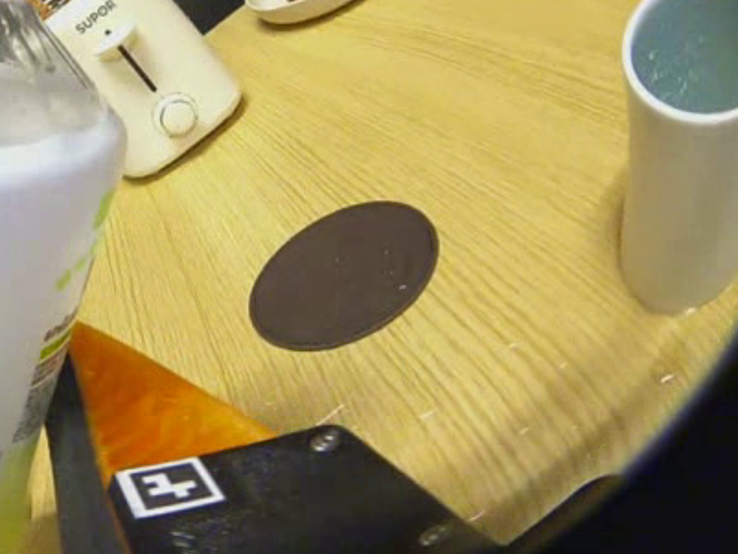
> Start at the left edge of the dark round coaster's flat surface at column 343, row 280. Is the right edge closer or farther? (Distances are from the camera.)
Closer
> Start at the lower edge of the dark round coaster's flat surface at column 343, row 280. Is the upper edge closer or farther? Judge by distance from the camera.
Farther
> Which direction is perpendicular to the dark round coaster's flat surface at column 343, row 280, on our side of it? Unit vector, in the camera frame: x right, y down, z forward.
[-0.32, -0.61, -0.73]
